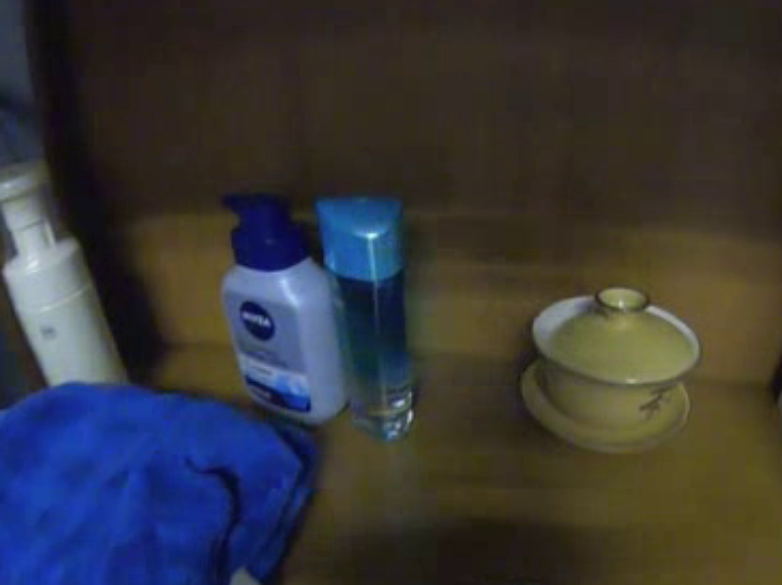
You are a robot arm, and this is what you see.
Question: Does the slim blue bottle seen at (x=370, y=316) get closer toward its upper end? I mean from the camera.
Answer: yes

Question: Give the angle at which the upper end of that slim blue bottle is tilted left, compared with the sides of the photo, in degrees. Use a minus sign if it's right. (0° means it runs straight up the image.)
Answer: 8

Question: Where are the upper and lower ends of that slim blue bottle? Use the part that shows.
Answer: (x=356, y=194) and (x=388, y=439)

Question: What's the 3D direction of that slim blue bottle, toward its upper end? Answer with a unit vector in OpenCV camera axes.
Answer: x=-0.08, y=-0.86, z=-0.51

